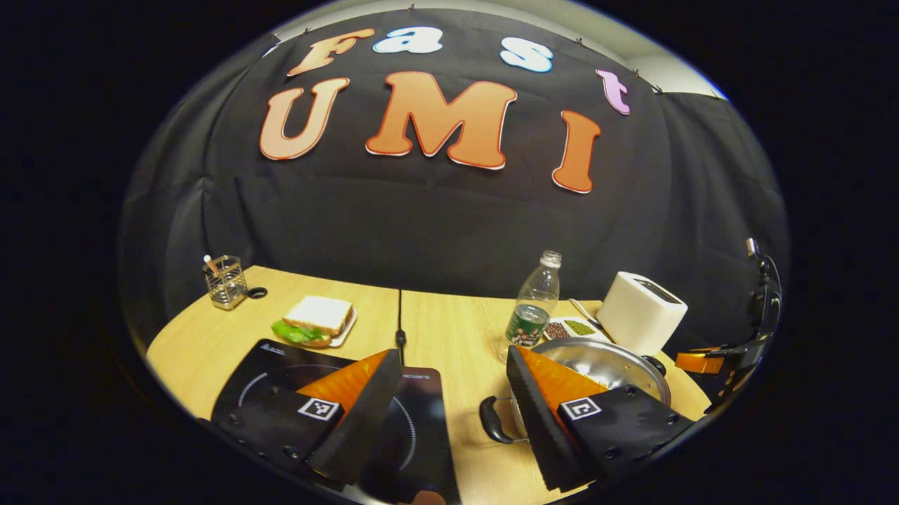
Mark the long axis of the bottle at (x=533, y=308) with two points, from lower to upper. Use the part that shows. (x=506, y=363) and (x=555, y=251)
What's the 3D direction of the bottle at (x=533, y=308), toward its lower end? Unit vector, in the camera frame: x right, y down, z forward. (-0.23, 0.96, 0.17)
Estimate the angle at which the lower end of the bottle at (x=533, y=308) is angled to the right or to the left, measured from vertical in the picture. to the left by 24 degrees
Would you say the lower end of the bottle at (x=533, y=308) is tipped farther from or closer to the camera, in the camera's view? farther from the camera
